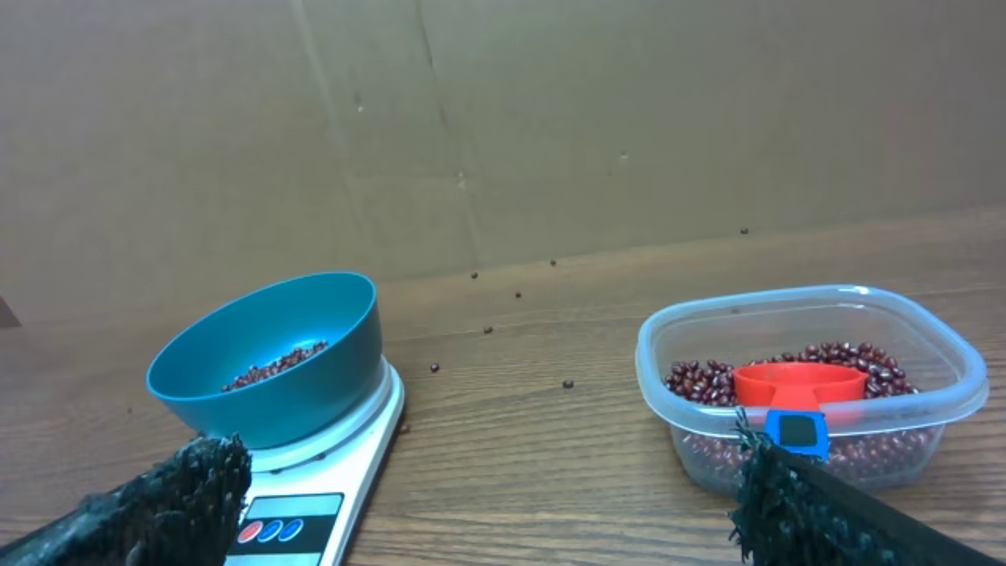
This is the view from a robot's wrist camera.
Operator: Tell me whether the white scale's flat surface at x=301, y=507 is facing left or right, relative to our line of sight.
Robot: Left.
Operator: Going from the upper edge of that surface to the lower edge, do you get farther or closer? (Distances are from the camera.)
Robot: Closer.
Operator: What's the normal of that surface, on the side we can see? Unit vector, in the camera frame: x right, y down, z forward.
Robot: (-0.21, -0.82, -0.53)
